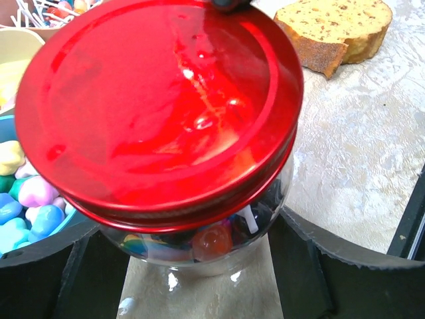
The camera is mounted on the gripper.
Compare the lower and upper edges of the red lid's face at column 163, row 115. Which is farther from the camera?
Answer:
upper
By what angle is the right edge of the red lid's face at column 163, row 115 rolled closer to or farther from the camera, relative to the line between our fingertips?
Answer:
closer by 2°
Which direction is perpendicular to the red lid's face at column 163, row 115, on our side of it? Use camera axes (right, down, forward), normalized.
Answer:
x=-0.04, y=-0.40, z=-0.91
